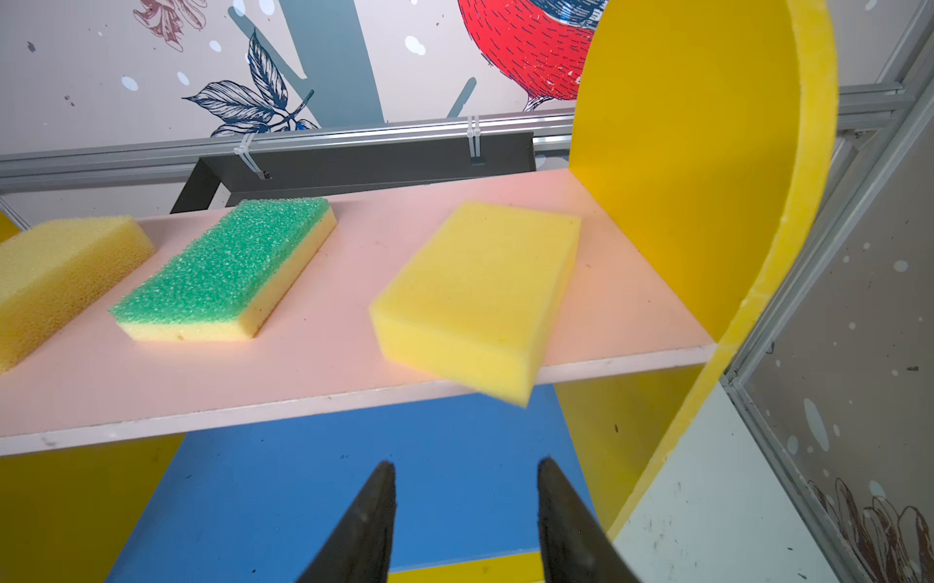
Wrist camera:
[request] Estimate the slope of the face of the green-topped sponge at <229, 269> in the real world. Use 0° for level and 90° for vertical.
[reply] 1 deg.
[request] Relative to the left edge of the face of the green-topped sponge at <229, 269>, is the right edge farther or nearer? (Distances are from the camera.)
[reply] Nearer.
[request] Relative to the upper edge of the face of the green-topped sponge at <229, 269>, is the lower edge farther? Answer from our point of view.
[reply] No.
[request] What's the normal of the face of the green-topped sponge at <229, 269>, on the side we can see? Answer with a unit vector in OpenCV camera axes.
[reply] x=-0.08, y=-0.75, z=-0.66
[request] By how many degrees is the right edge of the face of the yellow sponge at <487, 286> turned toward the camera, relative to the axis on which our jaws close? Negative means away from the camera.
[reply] 5
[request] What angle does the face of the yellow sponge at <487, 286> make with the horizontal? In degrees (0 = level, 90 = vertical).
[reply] 1 deg.
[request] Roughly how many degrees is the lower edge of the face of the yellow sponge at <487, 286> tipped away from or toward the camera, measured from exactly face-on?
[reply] Toward by 49 deg.
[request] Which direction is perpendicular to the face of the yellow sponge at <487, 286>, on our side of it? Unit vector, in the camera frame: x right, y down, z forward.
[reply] x=-0.08, y=-0.74, z=-0.67
